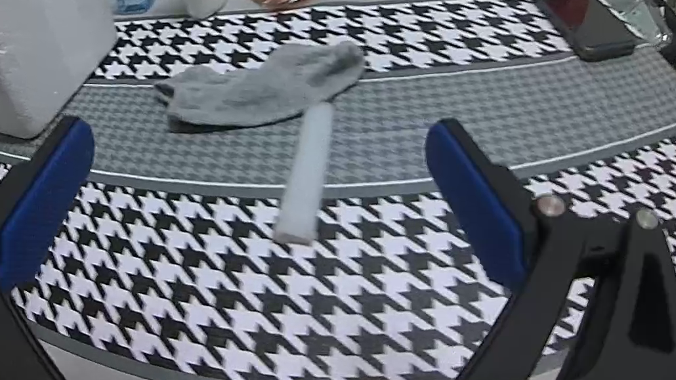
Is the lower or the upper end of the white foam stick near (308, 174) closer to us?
the lower end
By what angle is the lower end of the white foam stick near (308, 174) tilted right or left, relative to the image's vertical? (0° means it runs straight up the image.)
11° left
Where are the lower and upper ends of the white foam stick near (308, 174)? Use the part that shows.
(293, 245) and (321, 101)
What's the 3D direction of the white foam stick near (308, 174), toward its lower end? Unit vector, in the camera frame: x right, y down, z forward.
x=-0.09, y=0.83, z=-0.55
